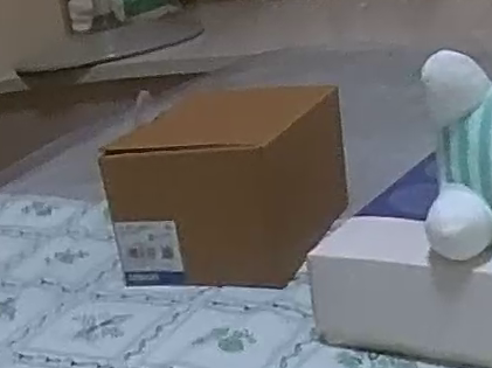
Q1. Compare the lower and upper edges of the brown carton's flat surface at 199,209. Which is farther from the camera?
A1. Lower

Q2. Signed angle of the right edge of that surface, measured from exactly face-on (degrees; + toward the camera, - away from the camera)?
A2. 27

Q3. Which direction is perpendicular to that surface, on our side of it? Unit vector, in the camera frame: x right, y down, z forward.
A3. [-0.38, 0.29, -0.88]

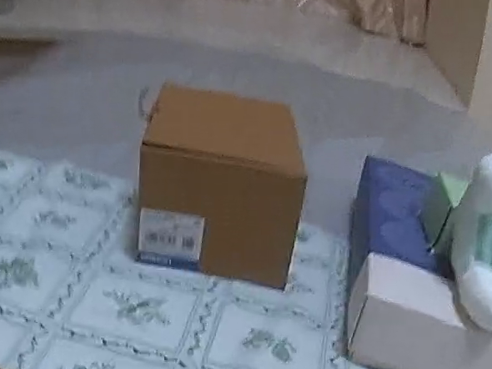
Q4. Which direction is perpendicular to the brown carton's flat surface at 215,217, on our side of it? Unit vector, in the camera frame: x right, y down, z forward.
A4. [-0.02, 0.36, -0.93]

